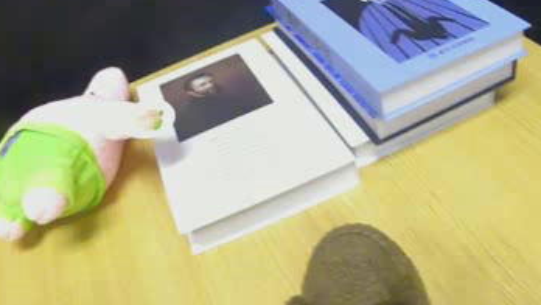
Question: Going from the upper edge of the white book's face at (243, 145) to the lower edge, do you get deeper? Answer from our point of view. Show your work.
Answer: Normal (right, down, forward): x=-0.26, y=-0.68, z=-0.69
Result: no

